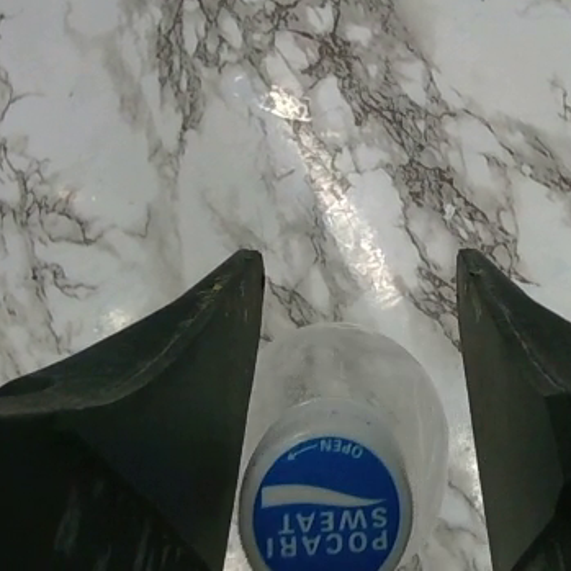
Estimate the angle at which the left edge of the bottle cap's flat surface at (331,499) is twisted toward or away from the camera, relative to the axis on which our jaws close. Toward by 3 deg.
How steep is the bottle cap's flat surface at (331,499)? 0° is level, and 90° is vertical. 5 deg.
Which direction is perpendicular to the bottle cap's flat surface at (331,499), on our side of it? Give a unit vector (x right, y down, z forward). (-0.10, -0.02, -0.99)
